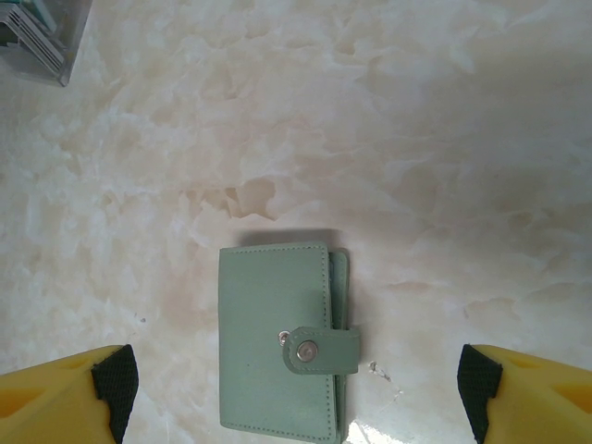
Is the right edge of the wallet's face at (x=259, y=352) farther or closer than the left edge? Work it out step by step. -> Normal (right, down, forward): (-0.43, -0.09, -0.90)
Result: closer
